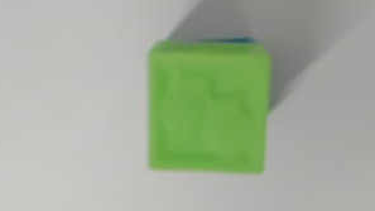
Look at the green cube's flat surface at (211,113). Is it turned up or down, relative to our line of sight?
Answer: Down.
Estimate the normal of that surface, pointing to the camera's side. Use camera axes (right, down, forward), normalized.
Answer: [-0.01, 0.17, -0.98]
